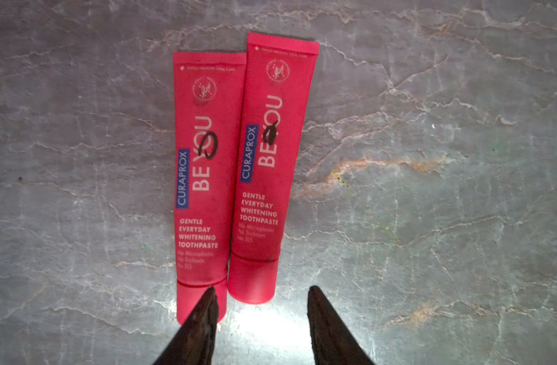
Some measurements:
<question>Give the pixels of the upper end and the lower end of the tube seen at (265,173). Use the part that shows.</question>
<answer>(285,37) and (247,303)</answer>
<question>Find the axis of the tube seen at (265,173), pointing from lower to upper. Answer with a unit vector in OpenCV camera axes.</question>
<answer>(0.14, -0.98, 0.13)</answer>
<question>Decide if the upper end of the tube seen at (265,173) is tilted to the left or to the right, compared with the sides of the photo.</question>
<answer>right</answer>
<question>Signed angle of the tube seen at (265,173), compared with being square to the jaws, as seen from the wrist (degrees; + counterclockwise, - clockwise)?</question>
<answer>-11</answer>
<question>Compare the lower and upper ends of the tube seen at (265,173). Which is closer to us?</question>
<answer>lower</answer>
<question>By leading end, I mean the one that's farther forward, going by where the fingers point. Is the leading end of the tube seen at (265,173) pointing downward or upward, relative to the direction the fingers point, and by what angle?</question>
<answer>up by 56 degrees</answer>
